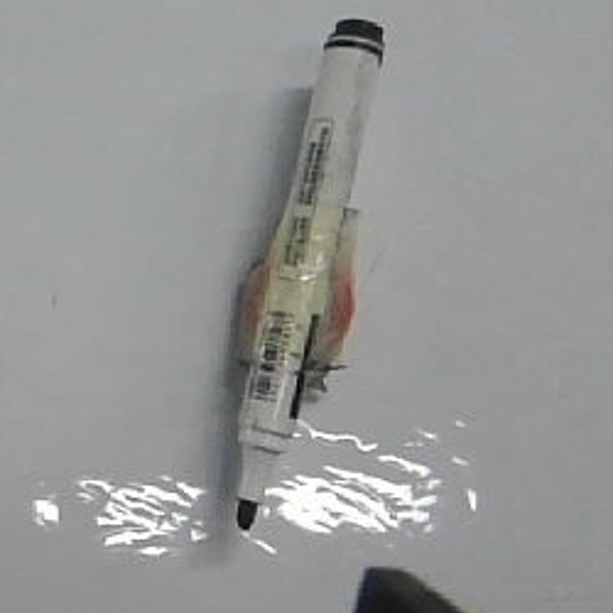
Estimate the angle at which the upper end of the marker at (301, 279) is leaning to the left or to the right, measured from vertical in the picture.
To the right by 13°.
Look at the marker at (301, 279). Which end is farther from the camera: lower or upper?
The upper end.
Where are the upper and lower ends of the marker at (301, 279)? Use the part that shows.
(362, 20) and (244, 529)
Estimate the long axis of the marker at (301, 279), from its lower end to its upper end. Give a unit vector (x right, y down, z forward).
(0.21, -0.97, 0.12)
